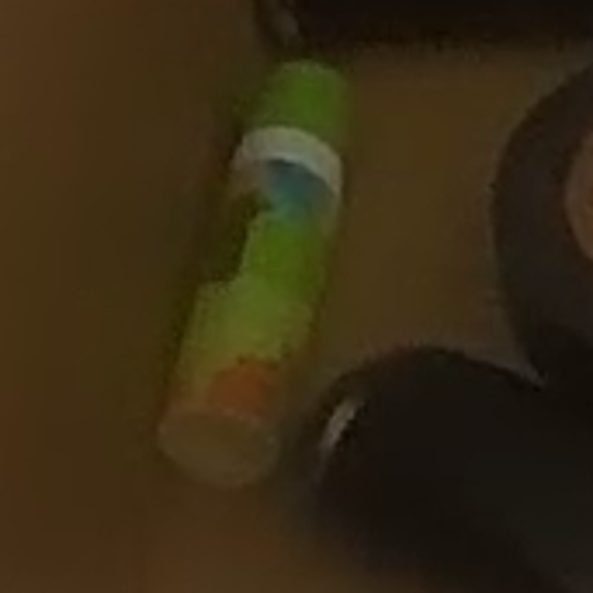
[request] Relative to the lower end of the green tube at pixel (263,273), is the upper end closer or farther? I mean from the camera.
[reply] farther
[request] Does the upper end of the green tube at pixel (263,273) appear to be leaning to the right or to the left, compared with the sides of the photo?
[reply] right
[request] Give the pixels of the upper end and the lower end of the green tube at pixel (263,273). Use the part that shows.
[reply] (316,60) and (211,486)
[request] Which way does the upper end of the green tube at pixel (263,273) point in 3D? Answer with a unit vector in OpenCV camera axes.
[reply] (0.18, -0.74, 0.65)
